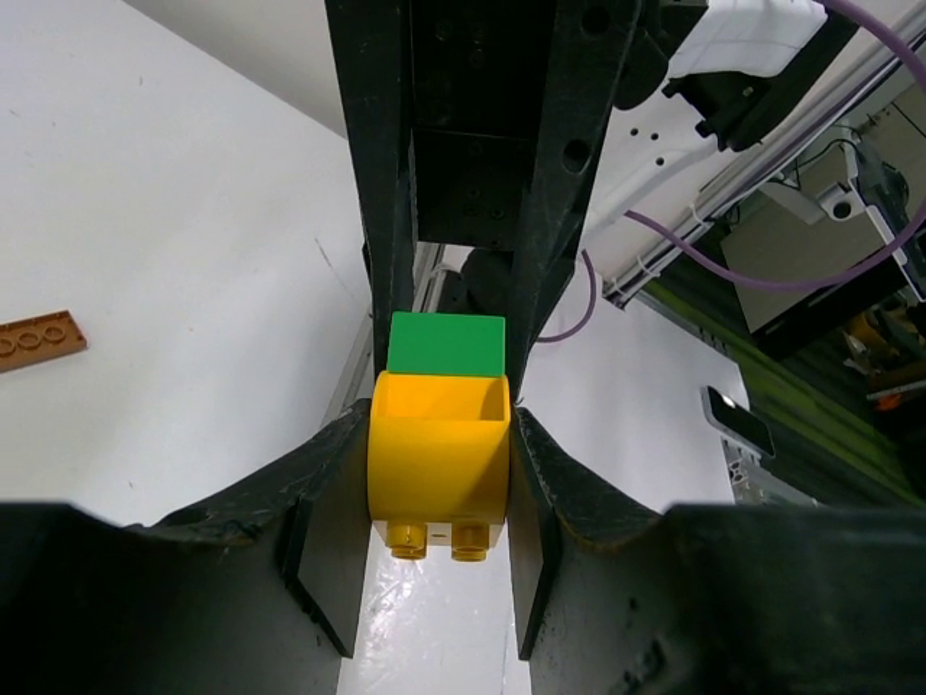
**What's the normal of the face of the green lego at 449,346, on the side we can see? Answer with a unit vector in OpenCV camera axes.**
(0.06, -0.52, -0.85)

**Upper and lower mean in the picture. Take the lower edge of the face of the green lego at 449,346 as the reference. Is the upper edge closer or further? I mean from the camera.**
Further.

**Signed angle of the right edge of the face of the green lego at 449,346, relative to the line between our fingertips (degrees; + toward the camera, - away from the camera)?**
-3

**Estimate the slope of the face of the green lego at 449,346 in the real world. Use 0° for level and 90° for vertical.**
29 deg.

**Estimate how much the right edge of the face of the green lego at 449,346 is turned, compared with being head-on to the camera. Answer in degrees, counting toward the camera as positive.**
-2

